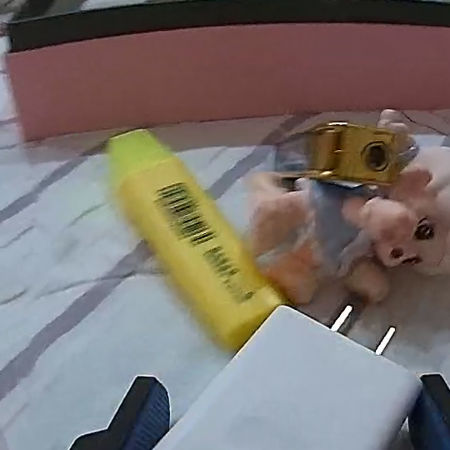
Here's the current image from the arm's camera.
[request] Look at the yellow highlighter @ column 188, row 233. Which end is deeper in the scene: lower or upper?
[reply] Upper.
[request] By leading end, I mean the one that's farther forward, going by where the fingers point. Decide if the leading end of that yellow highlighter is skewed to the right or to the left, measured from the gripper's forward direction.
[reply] Left.
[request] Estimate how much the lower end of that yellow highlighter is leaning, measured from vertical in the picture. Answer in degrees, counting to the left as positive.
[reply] -34
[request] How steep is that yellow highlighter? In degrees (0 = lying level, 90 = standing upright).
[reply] 4°.
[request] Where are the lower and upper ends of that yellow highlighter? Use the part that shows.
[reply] column 258, row 334 and column 120, row 132
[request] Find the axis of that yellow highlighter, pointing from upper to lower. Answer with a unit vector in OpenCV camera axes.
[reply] [0.48, 0.62, -0.63]
